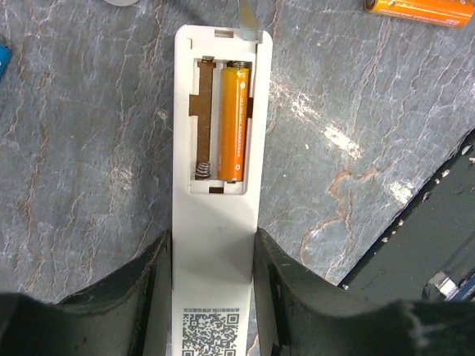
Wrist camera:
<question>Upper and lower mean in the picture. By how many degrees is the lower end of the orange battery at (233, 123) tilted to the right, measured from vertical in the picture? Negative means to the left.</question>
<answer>-4</answer>
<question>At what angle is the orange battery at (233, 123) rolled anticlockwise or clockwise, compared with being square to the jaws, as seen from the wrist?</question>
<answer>Clockwise by 4°.</answer>
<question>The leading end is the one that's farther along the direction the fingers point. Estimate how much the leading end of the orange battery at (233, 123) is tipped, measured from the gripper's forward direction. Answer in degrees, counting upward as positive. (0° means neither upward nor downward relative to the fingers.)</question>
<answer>55</answer>
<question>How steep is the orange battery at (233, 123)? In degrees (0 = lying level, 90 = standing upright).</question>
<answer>1°.</answer>
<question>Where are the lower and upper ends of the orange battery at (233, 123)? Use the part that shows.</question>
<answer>(229, 181) and (237, 61)</answer>
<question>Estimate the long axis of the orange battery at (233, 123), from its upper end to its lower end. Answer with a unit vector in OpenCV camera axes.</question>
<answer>x=-0.07, y=0.98, z=0.19</answer>
